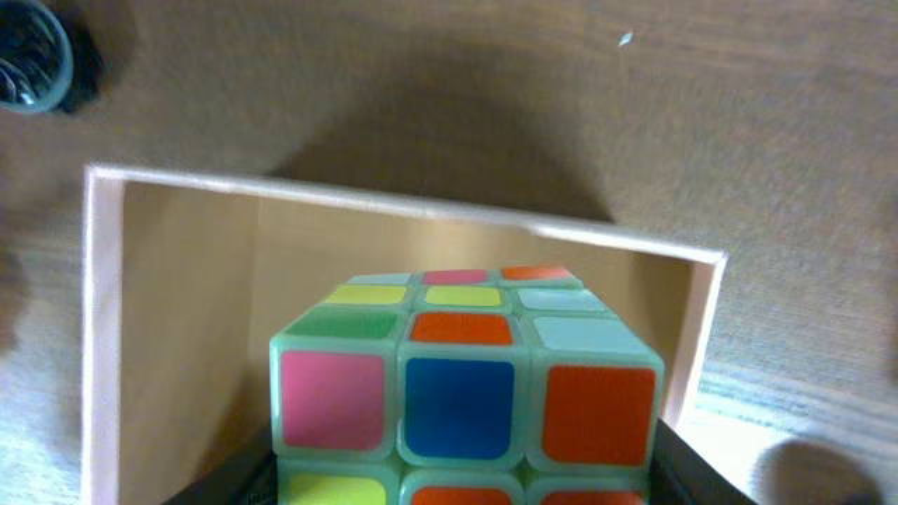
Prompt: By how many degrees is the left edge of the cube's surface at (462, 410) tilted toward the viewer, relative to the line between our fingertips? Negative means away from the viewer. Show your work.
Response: Normal (right, down, forward): (-0.04, 0.13, -0.99)
Line between the fingertips: (1.00, 0.01, 0.00)
Result: -3

